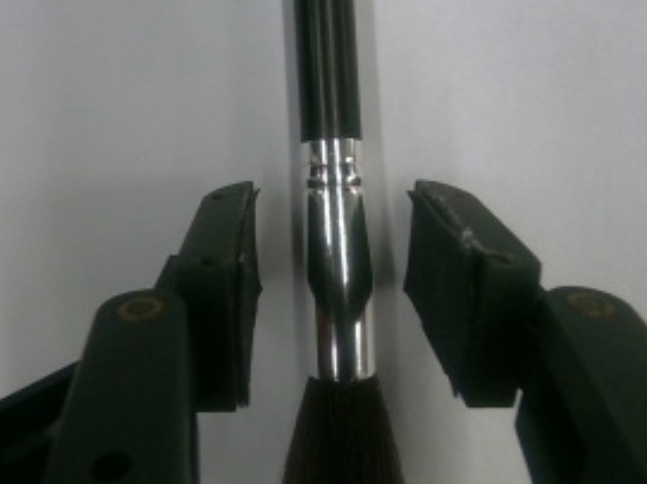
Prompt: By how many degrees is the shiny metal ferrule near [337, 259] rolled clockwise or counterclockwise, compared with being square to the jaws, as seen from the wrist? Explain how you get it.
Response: Ends: upper [327, 140]; lower [348, 380]
Axis, lower to upper (right, down, forward): [-0.08, -1.00, 0.02]
Fingers: [-0.05, -0.30, 0.95]
Result: 5 degrees counterclockwise

